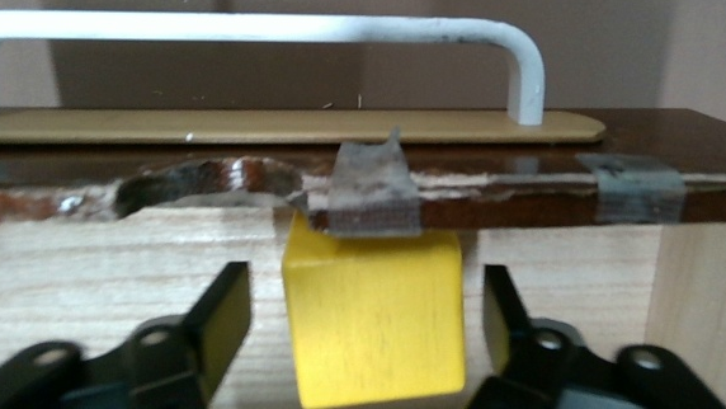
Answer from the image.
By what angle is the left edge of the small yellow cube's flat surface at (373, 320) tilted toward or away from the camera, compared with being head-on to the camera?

Away by 1 degree.

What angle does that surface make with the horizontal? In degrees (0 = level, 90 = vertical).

4 degrees.

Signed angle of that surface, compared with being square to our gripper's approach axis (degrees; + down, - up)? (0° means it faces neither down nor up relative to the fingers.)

6

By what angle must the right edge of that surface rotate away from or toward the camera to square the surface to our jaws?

Turn it toward the camera by 1 degree.

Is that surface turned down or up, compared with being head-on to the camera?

Down.

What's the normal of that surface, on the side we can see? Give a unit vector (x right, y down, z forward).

(-0.04, 0.41, -0.91)

